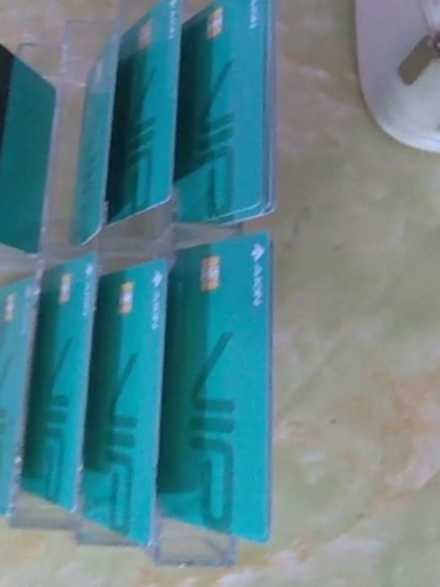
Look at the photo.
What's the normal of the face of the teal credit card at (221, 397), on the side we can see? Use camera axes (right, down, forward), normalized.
x=-0.76, y=-0.14, z=-0.63
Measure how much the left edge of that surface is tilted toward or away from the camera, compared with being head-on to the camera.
49° away
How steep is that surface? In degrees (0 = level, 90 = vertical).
56°
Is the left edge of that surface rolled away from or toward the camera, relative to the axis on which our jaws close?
away
